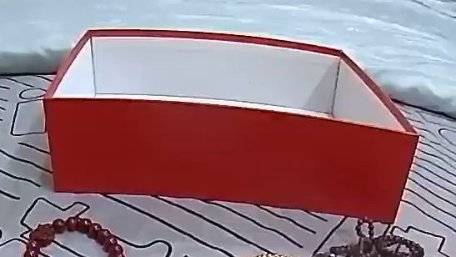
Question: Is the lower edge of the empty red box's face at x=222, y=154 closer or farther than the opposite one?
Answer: farther

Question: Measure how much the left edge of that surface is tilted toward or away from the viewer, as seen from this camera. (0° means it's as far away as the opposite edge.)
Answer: 3 degrees toward the viewer

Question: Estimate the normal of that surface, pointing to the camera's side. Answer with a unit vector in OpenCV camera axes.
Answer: (0.06, 0.42, -0.90)

